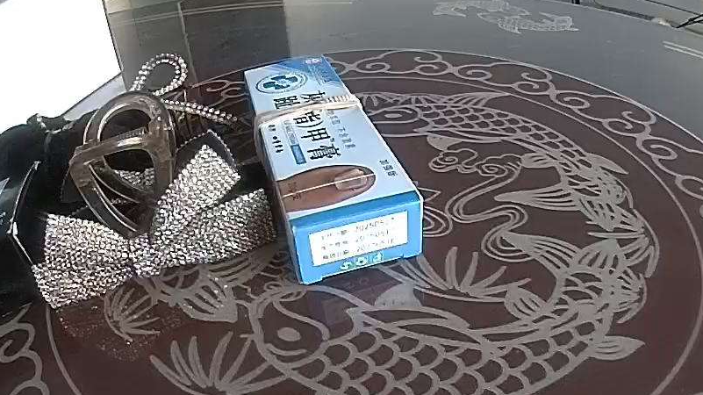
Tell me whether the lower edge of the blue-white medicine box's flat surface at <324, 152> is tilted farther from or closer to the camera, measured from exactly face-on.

closer to the camera

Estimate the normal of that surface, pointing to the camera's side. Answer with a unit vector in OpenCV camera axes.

[-0.11, -0.81, -0.58]

